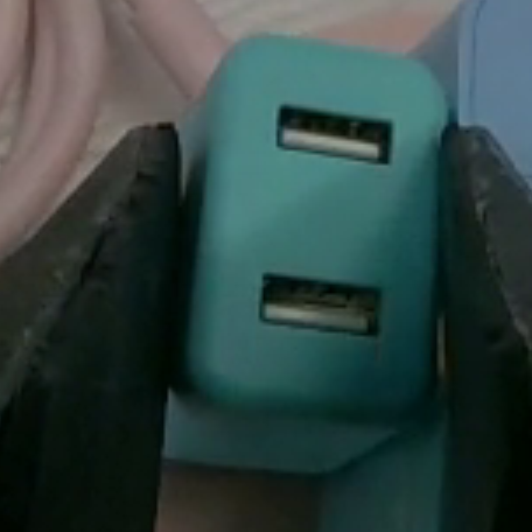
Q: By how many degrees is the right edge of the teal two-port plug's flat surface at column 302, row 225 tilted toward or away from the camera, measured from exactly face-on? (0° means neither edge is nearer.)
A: Away by 11°.
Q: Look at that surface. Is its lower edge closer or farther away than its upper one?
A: Closer.
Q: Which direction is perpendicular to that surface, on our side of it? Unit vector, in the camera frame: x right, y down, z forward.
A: (0.16, -0.14, -0.98)
